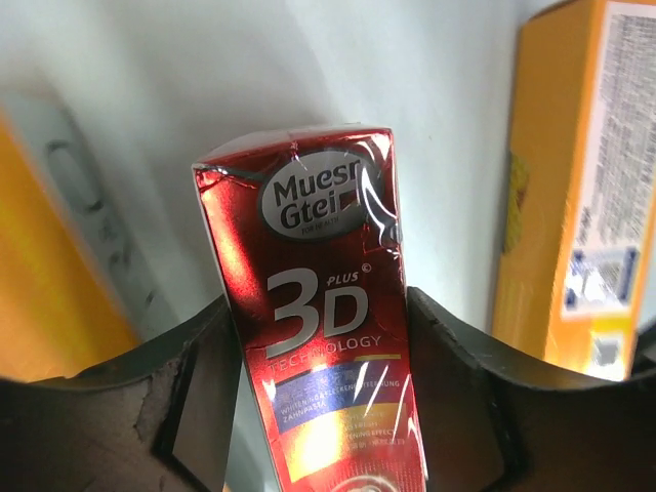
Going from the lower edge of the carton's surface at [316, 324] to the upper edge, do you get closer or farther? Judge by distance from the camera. Closer.
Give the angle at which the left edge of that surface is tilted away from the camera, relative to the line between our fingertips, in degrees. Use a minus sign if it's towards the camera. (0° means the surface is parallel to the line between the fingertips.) -5
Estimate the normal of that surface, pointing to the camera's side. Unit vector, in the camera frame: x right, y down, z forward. (0.07, 0.27, -0.96)
